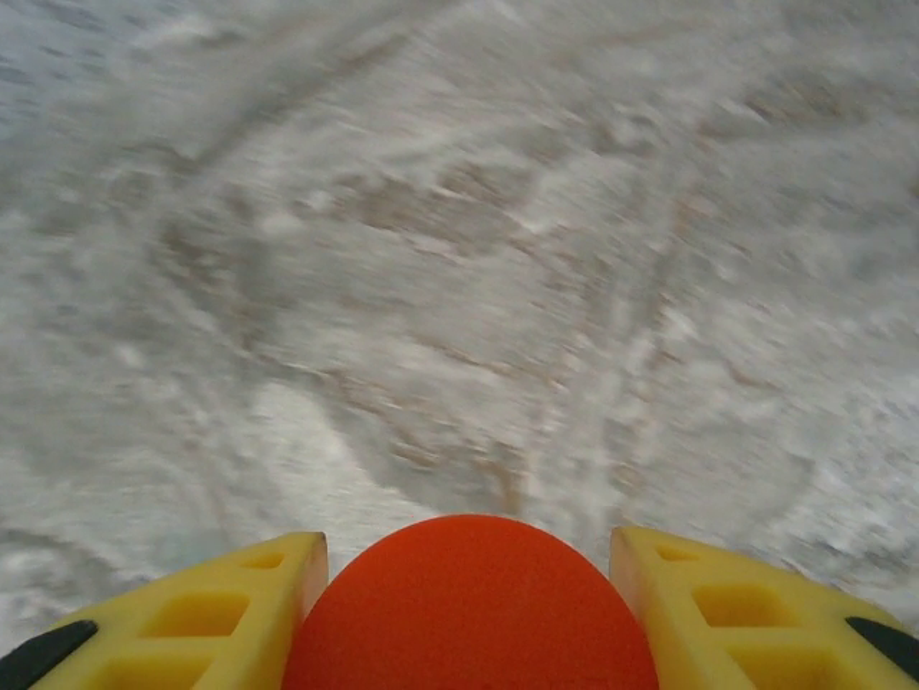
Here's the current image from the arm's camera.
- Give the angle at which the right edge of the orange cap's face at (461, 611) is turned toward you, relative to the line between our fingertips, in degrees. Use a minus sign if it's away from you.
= 2
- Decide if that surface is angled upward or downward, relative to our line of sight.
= up
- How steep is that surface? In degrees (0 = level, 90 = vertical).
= 38°
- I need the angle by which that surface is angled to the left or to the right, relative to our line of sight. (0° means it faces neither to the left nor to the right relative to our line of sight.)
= 3° left
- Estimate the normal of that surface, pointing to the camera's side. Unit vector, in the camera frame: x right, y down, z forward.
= x=-0.05, y=-0.61, z=-0.79
